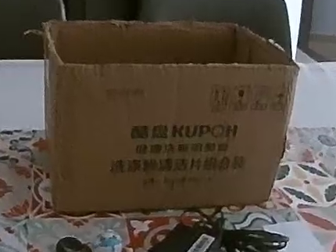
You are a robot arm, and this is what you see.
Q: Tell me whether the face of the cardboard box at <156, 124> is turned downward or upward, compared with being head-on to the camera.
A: Down.
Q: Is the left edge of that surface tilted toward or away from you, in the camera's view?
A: Toward.
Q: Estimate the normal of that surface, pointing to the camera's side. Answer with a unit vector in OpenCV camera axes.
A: [0.24, 0.44, -0.86]
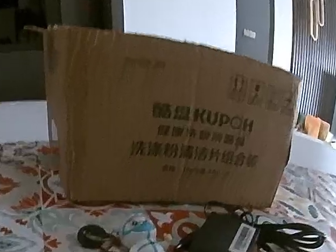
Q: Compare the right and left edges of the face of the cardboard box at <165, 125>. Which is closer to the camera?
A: The left edge.
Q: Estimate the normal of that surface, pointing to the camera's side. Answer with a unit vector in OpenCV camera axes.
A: [0.36, 0.29, -0.89]
